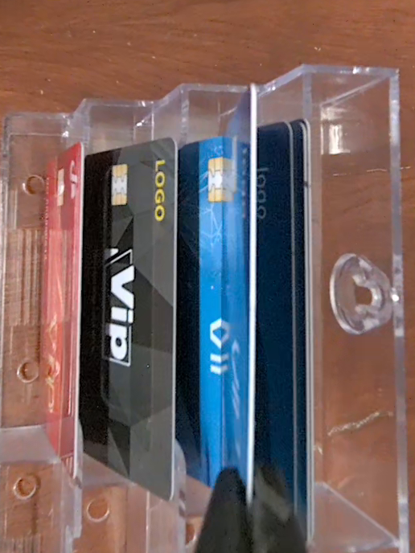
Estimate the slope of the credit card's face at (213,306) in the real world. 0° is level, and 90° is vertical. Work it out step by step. Normal (right, down, forward): [-0.76, 0.01, -0.65]
Up: [0.18, 0.08, -0.98]
Result: 60 degrees
